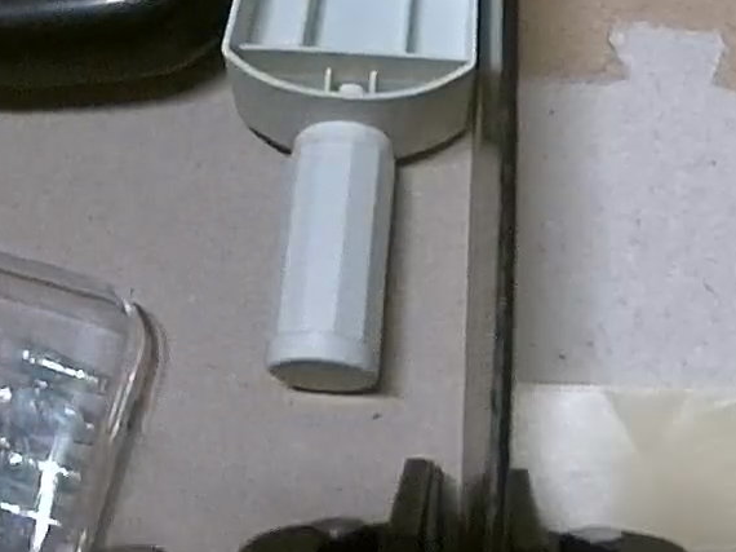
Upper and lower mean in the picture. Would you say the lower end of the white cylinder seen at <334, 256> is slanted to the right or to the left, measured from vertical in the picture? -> To the left
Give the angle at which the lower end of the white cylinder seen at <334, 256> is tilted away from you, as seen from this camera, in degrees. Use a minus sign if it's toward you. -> -21
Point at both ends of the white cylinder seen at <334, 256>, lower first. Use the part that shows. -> <314, 391> and <355, 122>
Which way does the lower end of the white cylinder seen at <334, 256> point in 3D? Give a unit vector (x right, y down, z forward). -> [-0.13, 0.93, -0.34]
